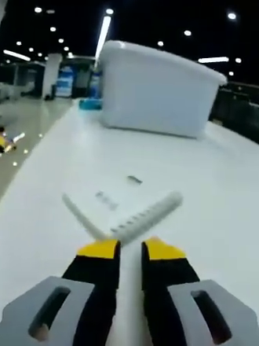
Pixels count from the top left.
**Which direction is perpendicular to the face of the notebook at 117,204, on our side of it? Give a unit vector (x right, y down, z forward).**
x=0.12, y=-0.88, z=-0.46

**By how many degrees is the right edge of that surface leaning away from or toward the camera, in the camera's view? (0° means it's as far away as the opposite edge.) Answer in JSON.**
{"direction": "away", "degrees": 7}

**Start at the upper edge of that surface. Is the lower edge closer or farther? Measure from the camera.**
Closer

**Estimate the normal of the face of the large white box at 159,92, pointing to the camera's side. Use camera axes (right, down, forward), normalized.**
x=0.17, y=0.62, z=-0.77

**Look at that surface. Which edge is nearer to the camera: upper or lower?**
Upper

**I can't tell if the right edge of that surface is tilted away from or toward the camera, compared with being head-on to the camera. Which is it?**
Away

